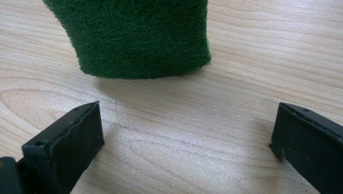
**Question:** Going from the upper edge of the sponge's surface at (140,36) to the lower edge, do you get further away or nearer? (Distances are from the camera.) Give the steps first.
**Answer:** Normal (right, down, forward): (0.04, 0.90, -0.43)
Result: Further away.

